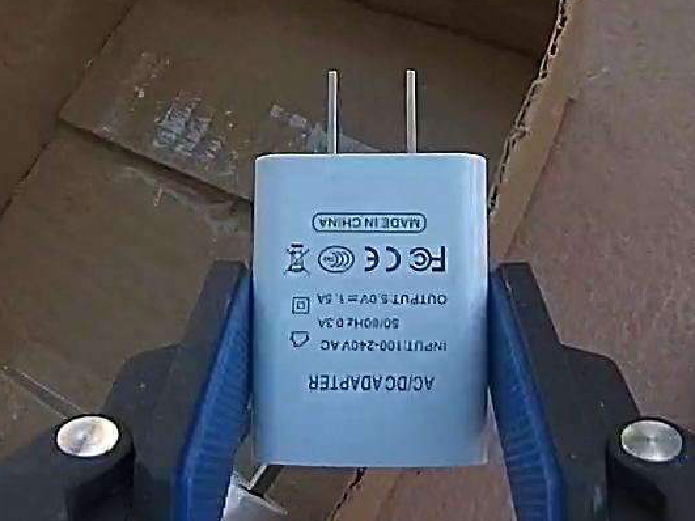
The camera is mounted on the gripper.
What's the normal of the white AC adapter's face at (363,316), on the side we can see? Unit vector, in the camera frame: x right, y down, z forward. x=-0.05, y=-0.05, z=-1.00
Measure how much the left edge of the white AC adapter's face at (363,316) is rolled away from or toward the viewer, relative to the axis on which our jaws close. 2 degrees away.
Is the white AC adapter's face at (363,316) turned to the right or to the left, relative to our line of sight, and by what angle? 2 degrees left.
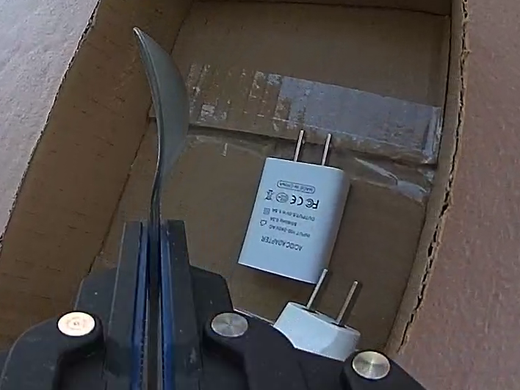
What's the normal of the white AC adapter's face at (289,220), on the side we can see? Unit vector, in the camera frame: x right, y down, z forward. x=-0.35, y=-0.22, z=-0.91
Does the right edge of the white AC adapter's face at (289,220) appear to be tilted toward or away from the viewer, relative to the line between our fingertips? Toward.
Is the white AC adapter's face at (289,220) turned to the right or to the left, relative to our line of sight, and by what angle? 17 degrees left.
